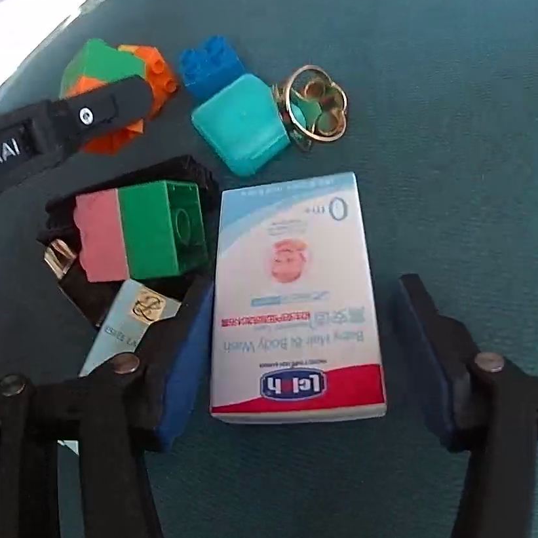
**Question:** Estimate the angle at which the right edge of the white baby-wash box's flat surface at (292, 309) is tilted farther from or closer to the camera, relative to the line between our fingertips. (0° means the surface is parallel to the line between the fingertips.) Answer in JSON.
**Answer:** {"direction": "closer", "degrees": 9}

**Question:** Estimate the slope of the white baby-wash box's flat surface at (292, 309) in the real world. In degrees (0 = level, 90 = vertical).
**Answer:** 6 deg

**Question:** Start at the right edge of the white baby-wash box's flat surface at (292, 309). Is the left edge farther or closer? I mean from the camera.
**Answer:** farther

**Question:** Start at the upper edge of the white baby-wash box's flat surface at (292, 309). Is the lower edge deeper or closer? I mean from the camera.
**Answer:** closer

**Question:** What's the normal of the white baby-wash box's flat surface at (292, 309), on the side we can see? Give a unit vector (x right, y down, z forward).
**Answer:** (-0.23, -0.44, -0.87)

